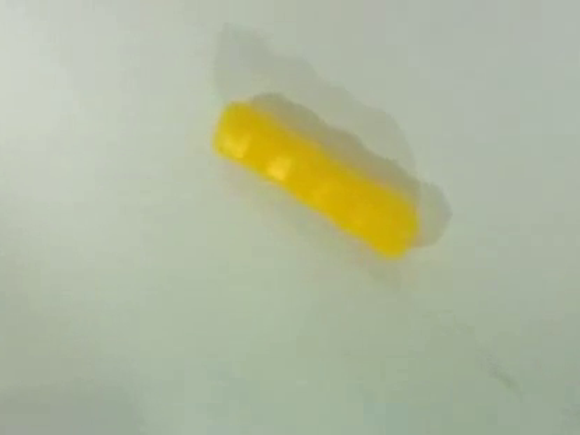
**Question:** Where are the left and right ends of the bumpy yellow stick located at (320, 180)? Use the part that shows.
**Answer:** (222, 115) and (413, 241)

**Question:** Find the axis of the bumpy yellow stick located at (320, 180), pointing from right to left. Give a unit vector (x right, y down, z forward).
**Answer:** (-0.85, -0.52, 0.08)

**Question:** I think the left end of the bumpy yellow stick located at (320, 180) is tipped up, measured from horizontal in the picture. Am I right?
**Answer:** Yes.

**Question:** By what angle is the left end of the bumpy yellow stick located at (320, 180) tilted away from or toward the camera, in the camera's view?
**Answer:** Away by 4 deg.

